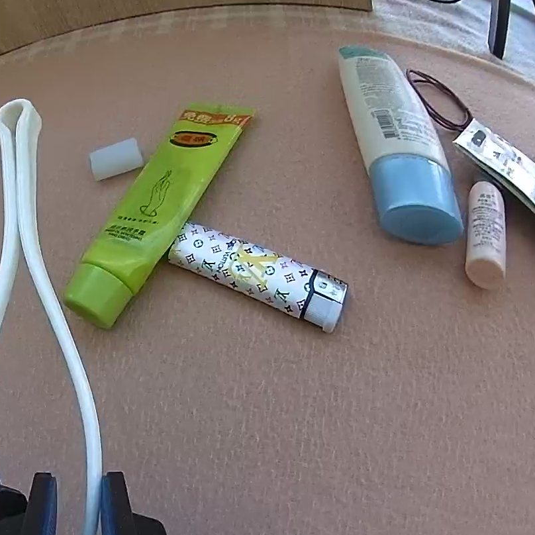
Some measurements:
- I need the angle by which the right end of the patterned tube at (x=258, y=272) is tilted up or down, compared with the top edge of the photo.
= 24 degrees down
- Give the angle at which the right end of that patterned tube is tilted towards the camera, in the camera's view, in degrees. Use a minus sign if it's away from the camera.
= 18
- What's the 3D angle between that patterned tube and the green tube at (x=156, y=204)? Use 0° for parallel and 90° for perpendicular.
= 85 degrees
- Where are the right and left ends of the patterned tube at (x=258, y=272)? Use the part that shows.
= (x=341, y=312) and (x=173, y=237)
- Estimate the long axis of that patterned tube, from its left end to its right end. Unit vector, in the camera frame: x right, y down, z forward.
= (0.89, 0.36, -0.28)
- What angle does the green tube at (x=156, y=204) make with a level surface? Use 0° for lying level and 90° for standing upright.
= 6 degrees
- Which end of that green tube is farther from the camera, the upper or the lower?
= The upper end
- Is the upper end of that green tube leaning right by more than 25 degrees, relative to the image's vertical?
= Yes
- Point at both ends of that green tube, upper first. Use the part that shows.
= (x=230, y=96) and (x=83, y=316)
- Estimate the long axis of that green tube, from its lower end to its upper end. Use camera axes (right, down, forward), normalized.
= (0.38, -0.76, 0.53)
